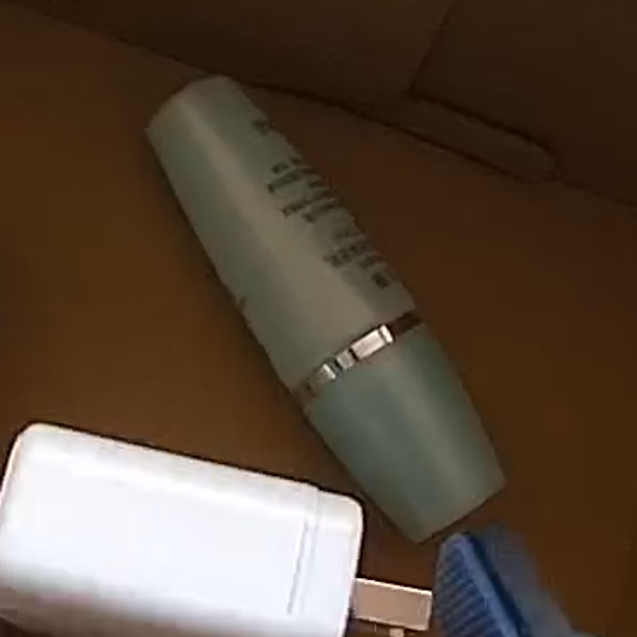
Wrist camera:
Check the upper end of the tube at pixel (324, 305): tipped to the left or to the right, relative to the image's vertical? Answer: To the left
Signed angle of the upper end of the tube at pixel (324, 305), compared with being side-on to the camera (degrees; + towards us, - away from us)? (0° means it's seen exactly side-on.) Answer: -10
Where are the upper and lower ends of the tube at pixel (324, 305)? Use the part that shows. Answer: (184, 87) and (458, 526)
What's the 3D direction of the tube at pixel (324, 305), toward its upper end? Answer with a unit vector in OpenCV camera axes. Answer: x=-0.52, y=-0.84, z=0.15
